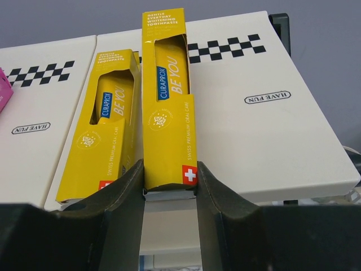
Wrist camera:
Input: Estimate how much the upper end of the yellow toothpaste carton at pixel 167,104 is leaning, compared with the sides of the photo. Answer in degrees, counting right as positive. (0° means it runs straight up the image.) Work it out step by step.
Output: Ends: upper 163,8; lower 171,190
Result: -3
